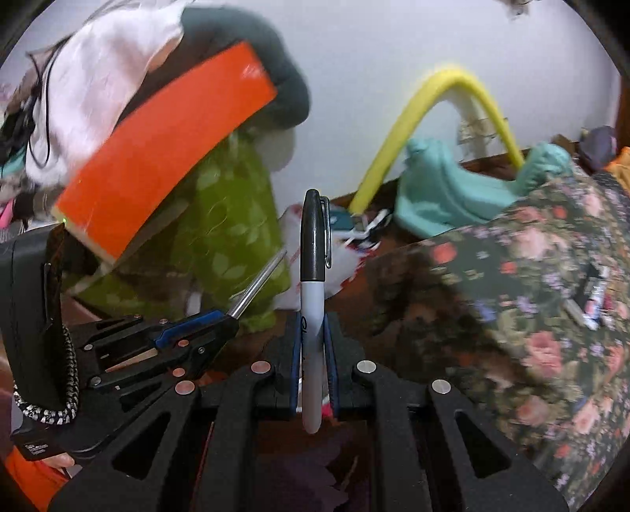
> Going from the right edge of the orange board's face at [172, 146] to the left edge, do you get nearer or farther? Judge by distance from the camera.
Nearer
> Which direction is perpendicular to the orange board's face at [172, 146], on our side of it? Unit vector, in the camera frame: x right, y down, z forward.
(0.75, 0.29, -0.59)
